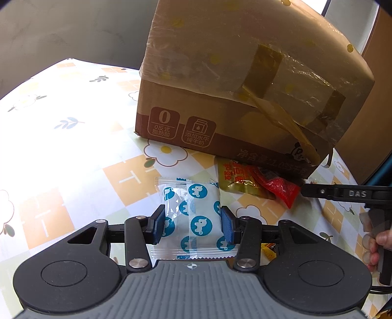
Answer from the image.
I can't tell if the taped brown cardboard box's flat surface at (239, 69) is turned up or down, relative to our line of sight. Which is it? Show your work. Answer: Normal (right, down, forward): x=-0.05, y=0.70, z=-0.71
Result: Down
